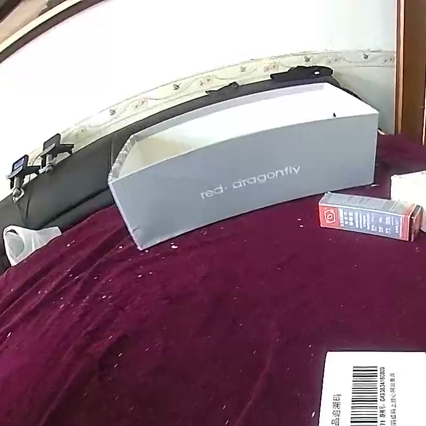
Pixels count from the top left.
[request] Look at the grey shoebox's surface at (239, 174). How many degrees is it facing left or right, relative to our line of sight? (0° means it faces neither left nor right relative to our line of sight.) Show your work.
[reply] Normal (right, down, forward): (0.10, 0.52, -0.85)
Result: right by 9°
